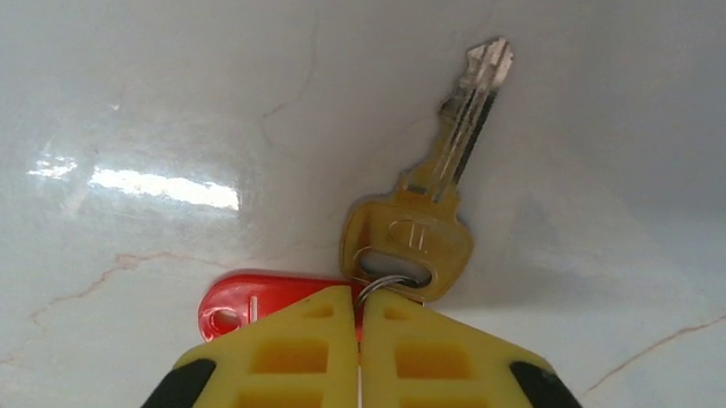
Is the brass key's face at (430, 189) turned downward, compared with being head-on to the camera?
yep
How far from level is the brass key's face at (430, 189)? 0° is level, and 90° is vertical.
3 degrees
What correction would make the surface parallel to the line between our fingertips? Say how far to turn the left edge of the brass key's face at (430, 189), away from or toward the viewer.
turn it 1 degree toward the viewer
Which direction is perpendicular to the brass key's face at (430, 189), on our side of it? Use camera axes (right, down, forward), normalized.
x=-0.02, y=0.46, z=-0.89
